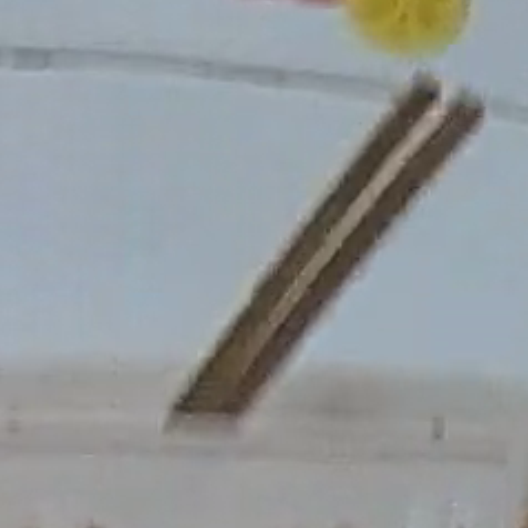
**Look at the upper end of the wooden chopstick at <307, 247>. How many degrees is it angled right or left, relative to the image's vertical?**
right by 36 degrees

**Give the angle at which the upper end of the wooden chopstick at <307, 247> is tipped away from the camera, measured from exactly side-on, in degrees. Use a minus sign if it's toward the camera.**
-5

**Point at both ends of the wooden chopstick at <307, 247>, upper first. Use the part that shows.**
<432, 78> and <186, 422>

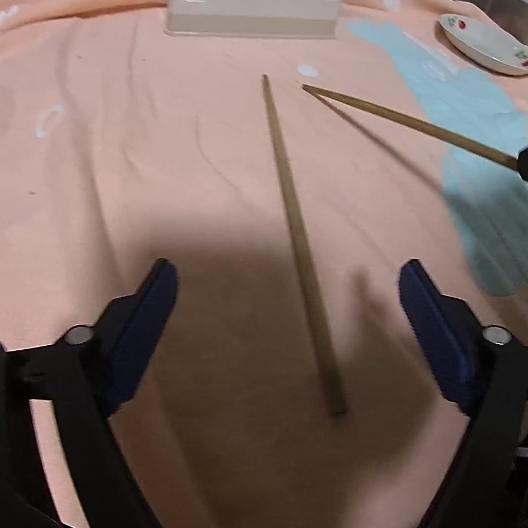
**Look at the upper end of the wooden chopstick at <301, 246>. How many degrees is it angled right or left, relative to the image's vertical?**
left by 12 degrees

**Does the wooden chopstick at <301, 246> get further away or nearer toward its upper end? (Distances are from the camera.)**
further away

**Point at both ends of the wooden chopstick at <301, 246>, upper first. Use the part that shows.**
<263, 75> and <338, 414>

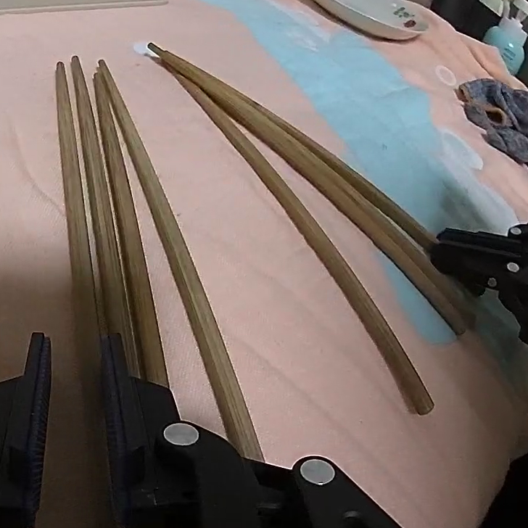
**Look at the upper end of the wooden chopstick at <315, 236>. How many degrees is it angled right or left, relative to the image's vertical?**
left by 36 degrees

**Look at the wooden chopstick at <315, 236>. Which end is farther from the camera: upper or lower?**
upper

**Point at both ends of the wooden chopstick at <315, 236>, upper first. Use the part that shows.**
<179, 74> and <426, 413>

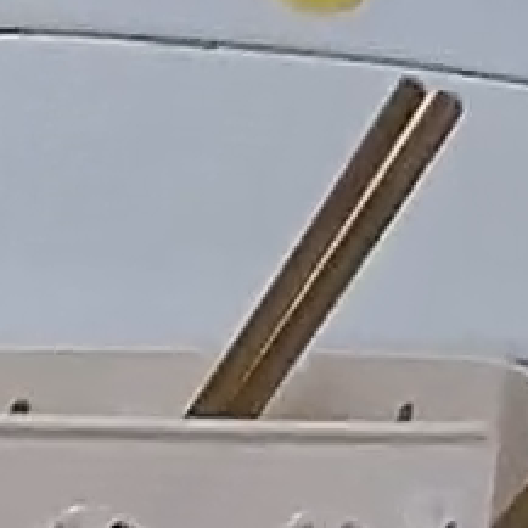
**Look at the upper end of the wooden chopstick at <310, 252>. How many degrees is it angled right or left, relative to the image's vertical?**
right by 33 degrees

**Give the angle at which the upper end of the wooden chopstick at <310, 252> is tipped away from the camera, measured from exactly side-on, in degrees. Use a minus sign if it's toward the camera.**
-4

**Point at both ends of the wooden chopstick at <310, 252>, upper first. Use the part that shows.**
<419, 81> and <197, 421>

